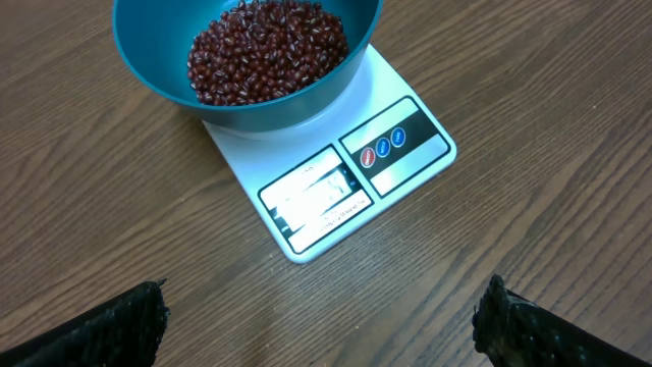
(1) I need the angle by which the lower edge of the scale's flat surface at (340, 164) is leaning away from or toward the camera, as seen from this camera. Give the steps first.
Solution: Normal (right, down, forward): (-0.03, -0.25, -0.97)
Result: 18° toward the camera
